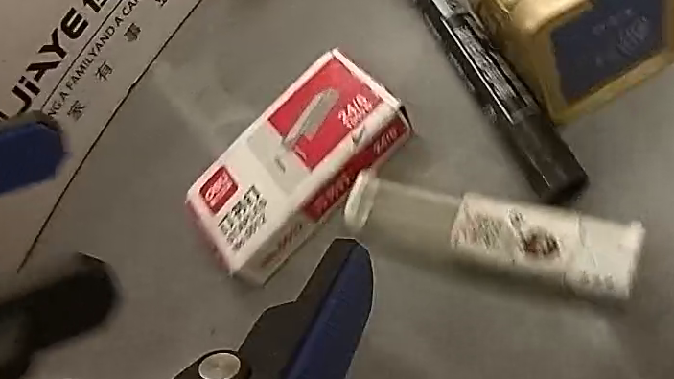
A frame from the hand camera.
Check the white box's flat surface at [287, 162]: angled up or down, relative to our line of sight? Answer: up
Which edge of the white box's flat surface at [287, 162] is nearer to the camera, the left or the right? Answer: right
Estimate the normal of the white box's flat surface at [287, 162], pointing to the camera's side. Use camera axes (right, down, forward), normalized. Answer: (-0.44, -0.32, -0.84)
